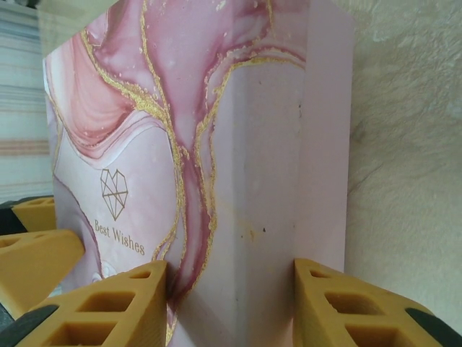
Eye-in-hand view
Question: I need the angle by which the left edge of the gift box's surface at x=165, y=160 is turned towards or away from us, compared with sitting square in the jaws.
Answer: 43 deg away from us

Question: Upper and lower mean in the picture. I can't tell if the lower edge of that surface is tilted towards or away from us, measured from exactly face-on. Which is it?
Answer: away from us

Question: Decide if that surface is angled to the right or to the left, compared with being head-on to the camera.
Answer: to the left

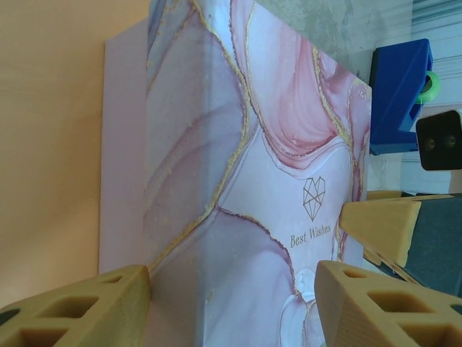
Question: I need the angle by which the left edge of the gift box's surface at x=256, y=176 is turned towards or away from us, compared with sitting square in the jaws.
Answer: 49 deg towards us

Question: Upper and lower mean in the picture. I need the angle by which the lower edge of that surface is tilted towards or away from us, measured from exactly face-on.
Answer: 7 deg away from us

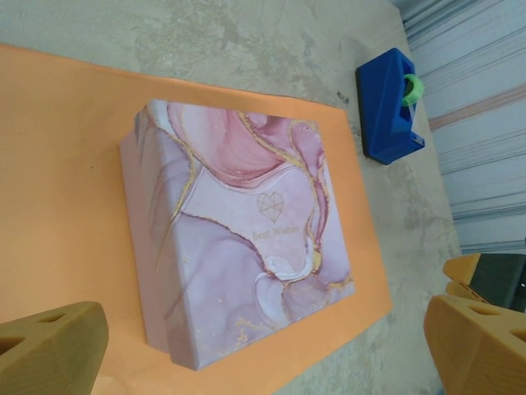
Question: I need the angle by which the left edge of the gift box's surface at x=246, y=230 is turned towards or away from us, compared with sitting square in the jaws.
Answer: 40 deg towards us

